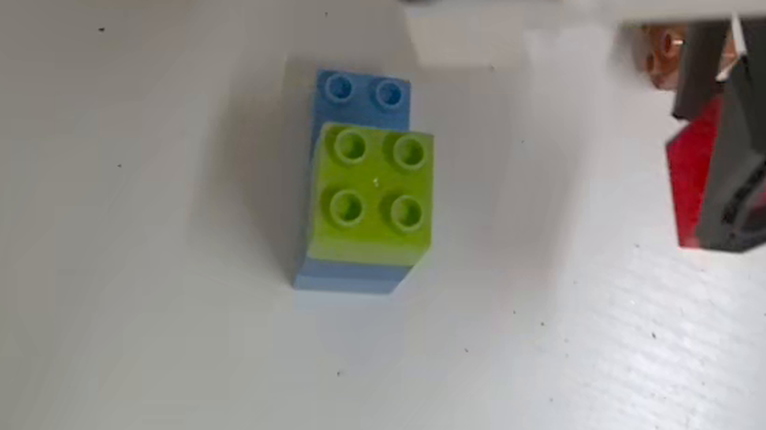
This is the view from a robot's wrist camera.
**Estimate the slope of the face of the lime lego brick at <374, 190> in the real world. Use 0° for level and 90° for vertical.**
7 degrees

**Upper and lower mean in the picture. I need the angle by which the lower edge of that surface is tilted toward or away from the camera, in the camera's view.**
19 degrees toward

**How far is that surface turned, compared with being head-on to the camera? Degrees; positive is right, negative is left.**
3

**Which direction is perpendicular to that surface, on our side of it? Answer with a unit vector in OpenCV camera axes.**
(0.06, -0.31, -0.95)

